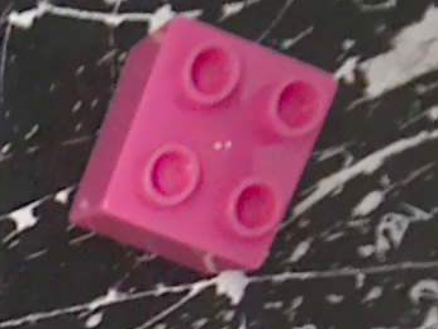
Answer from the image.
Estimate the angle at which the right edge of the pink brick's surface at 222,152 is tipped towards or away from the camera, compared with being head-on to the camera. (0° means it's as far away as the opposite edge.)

Away by 17 deg

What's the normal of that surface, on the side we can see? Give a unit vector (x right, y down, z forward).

x=0.29, y=-0.05, z=-0.96

